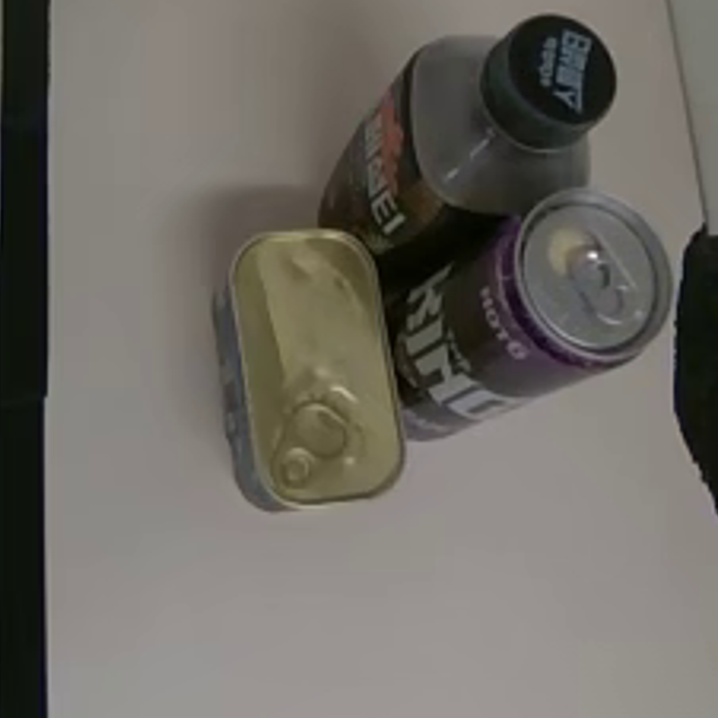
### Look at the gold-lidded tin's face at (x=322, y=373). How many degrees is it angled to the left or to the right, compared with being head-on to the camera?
13 deg right

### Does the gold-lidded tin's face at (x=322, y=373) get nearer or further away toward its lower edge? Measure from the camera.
nearer

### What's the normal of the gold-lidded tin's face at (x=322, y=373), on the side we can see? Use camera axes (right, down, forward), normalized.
x=0.25, y=-0.17, z=-0.95

